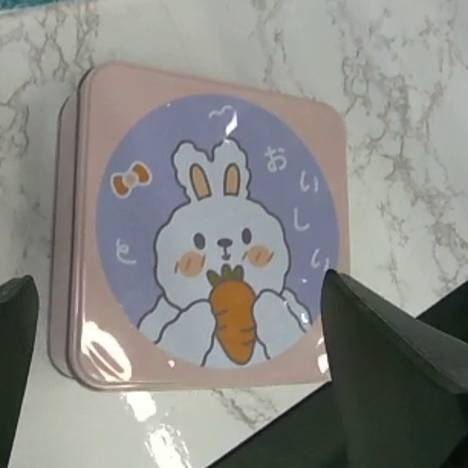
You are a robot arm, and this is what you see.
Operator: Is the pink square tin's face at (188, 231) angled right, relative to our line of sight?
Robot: yes
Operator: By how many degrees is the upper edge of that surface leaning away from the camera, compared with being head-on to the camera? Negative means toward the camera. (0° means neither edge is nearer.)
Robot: 7
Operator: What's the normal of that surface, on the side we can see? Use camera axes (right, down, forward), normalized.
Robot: x=0.49, y=-0.11, z=-0.86
